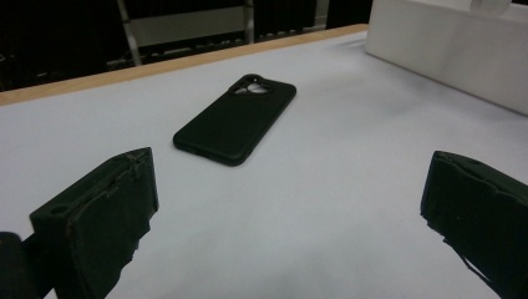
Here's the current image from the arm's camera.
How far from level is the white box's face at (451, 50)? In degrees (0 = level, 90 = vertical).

87 degrees

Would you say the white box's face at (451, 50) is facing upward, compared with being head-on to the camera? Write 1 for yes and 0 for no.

0

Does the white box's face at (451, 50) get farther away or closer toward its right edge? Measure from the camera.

closer

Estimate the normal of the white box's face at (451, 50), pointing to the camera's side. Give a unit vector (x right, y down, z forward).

(-0.83, 0.39, -0.40)

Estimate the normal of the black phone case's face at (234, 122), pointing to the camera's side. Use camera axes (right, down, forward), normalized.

(0.03, -0.76, -0.65)

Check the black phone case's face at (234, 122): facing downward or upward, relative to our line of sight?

up

